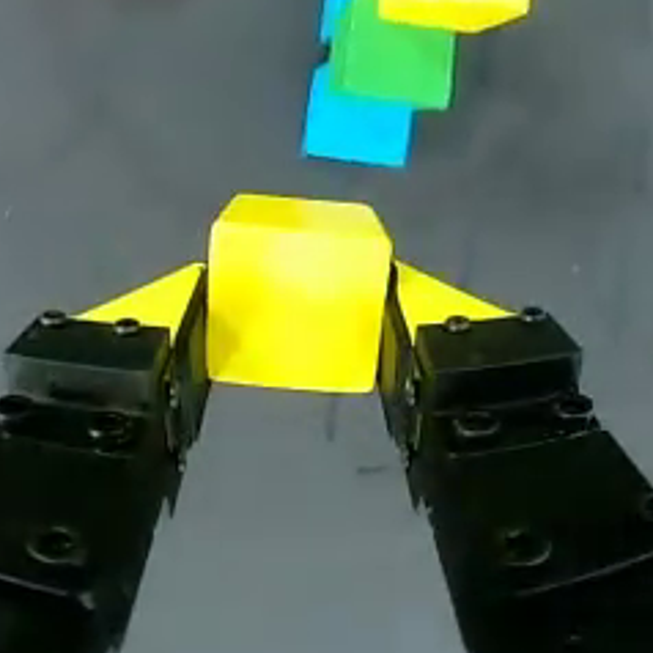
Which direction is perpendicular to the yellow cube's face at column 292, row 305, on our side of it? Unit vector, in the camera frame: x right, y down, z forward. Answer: (-0.03, 0.34, -0.94)
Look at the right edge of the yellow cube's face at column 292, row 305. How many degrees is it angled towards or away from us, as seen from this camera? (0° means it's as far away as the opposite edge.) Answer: towards by 5°
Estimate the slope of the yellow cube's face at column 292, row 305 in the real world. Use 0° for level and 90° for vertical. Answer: 11°
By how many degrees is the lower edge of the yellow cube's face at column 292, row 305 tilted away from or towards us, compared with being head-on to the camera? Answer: away by 18°
